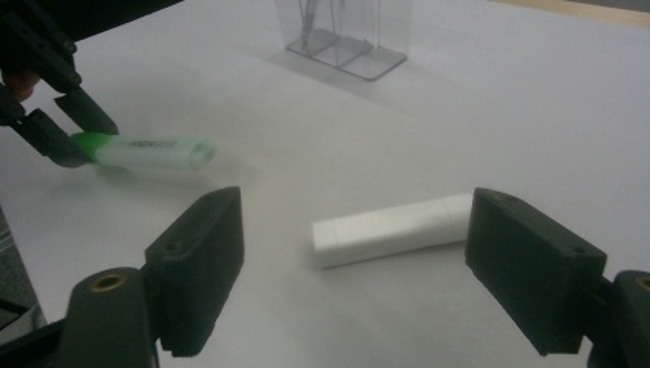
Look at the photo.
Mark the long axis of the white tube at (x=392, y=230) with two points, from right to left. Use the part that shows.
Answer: (x=476, y=213) and (x=314, y=247)
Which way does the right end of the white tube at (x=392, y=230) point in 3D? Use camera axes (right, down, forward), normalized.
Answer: [0.98, -0.21, -0.01]
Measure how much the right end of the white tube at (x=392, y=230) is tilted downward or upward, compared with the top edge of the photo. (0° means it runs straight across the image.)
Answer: Up by 12°.
